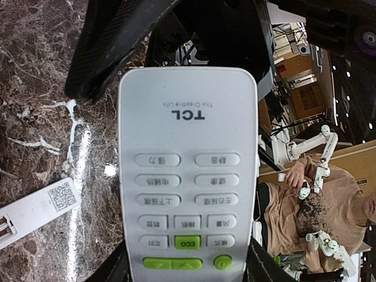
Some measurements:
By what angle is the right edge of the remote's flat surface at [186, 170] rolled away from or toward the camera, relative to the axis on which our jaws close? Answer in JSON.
{"direction": "away", "degrees": 2}
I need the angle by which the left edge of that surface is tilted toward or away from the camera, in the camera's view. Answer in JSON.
{"direction": "toward", "degrees": 3}
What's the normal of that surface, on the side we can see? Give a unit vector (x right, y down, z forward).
[0.05, 0.04, -1.00]
